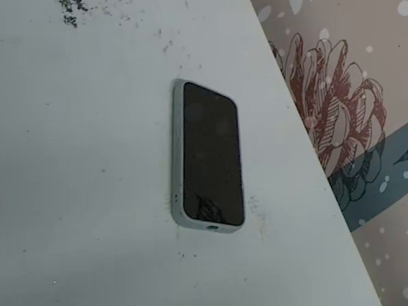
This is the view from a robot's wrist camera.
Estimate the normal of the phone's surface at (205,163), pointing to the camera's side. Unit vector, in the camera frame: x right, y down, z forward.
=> x=0.66, y=-0.44, z=-0.61
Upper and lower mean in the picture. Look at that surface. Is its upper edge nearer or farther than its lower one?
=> Farther
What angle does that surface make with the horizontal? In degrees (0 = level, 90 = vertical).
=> 1 degree
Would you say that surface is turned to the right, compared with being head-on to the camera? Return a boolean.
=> True
